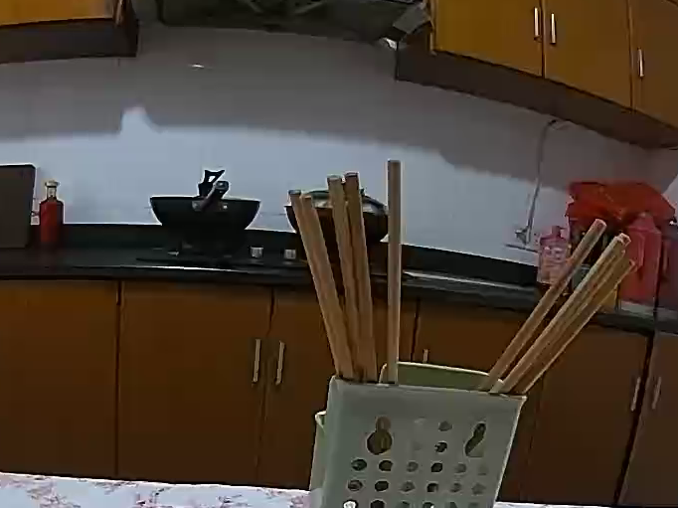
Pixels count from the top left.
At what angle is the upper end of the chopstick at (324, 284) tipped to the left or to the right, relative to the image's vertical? 14 degrees to the left.
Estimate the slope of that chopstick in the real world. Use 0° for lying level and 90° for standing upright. 60 degrees.
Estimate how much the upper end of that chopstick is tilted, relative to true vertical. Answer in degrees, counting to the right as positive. -20
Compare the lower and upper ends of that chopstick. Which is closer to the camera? The upper end.
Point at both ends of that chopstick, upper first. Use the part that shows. (299, 189) and (348, 380)
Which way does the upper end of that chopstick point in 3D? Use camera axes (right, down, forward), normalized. (-0.21, -0.89, -0.40)
